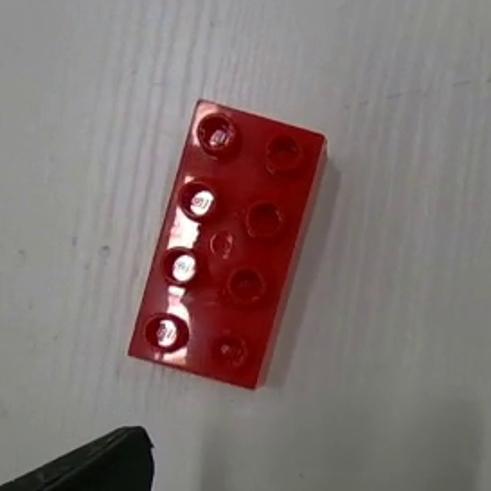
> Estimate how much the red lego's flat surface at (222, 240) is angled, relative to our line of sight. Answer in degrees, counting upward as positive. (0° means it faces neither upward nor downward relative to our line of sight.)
4
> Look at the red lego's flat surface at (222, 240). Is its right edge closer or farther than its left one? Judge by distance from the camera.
Closer.
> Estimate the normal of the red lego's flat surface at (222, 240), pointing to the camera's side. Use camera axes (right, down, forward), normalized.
x=-0.19, y=-0.07, z=-0.98
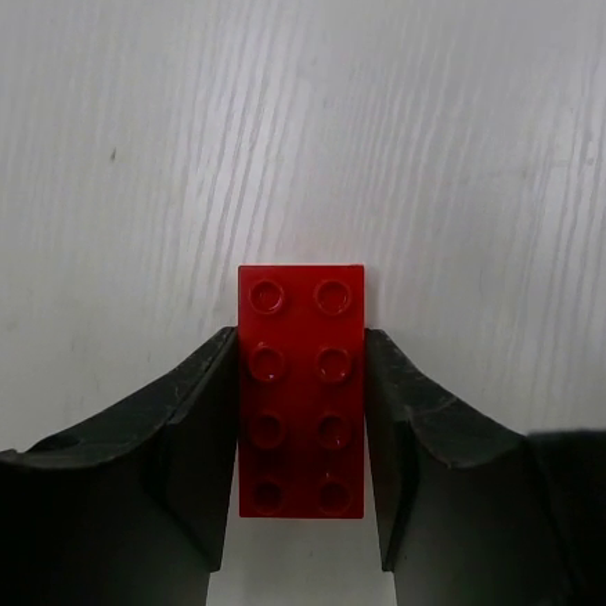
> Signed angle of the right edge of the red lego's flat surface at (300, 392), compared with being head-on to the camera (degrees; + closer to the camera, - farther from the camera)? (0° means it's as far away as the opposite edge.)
4
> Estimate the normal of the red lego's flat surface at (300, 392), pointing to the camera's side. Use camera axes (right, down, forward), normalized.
x=-0.07, y=0.00, z=-1.00
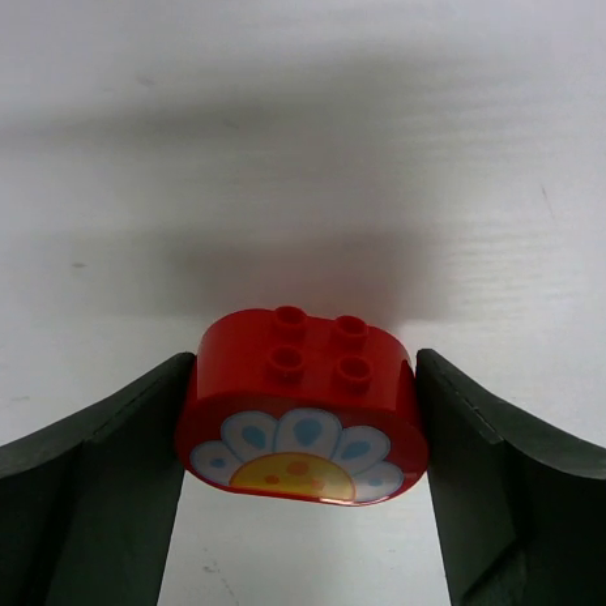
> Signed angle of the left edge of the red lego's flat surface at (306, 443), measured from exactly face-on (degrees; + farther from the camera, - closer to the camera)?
1
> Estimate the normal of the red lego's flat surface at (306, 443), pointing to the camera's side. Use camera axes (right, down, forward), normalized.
x=-0.02, y=0.58, z=-0.81
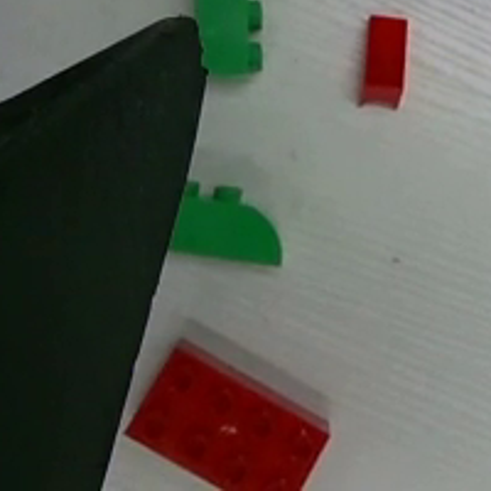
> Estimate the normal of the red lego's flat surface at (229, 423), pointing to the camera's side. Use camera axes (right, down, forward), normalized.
x=-0.04, y=-0.02, z=-1.00
